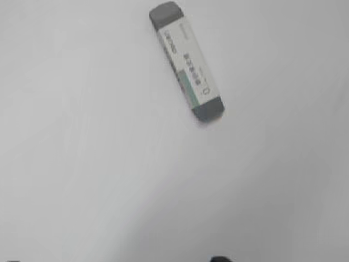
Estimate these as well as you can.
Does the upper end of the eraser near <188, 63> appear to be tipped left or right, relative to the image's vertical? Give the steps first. Ends: upper <161, 4>; lower <214, 118>
Result: Left
